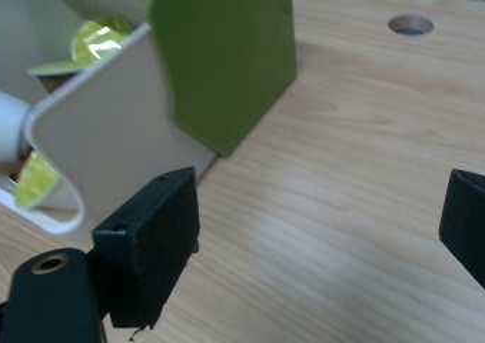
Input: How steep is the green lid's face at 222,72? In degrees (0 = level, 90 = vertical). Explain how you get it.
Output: Normal (right, down, forward): (0.81, 0.33, -0.48)
Up: (-0.20, -0.62, -0.76)
Result: 90 deg
